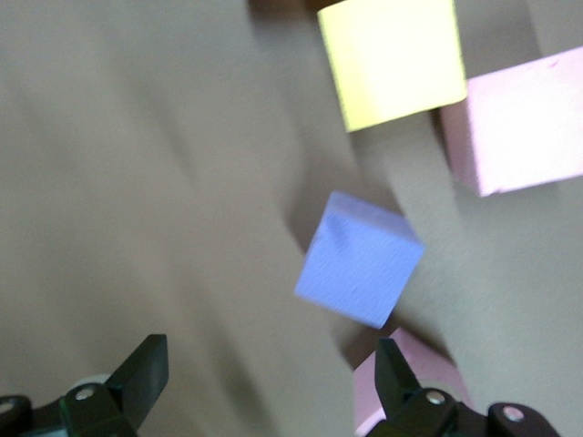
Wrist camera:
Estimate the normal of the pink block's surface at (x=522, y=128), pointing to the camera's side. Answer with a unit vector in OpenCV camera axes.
x=-0.15, y=0.28, z=-0.95
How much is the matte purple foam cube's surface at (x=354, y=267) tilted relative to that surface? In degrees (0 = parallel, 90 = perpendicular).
0 degrees
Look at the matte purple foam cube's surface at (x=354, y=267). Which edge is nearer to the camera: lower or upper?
upper
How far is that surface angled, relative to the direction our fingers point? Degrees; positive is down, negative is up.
12
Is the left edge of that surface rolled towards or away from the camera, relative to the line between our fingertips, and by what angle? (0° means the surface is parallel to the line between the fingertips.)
away by 8 degrees
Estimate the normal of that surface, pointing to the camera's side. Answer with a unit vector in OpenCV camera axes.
x=-0.15, y=0.28, z=-0.95
